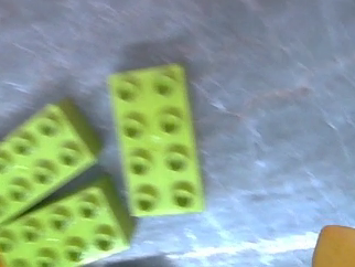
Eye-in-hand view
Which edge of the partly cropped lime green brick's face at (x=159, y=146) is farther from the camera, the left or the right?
Left.
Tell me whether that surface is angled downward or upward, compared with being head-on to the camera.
Down.
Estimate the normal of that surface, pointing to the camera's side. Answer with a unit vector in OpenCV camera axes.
x=-0.10, y=0.21, z=-0.97
